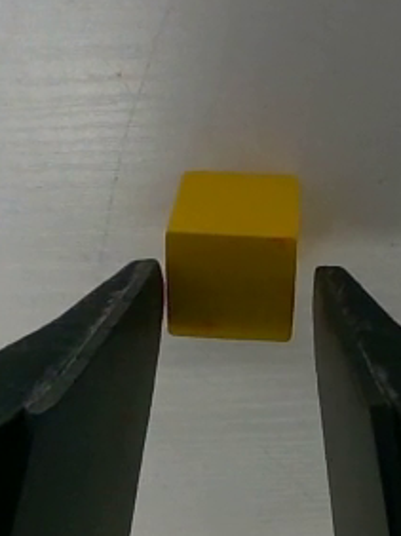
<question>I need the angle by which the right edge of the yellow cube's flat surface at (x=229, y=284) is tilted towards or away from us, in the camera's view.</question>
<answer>7° towards</answer>
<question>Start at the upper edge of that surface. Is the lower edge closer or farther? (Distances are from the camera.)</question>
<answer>Farther</answer>
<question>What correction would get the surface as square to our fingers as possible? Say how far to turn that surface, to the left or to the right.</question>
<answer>Turn it 4° right</answer>
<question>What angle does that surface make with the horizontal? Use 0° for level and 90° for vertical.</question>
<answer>6°</answer>
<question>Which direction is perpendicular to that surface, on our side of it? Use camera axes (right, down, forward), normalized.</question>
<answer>[-0.14, 0.49, -0.86]</answer>
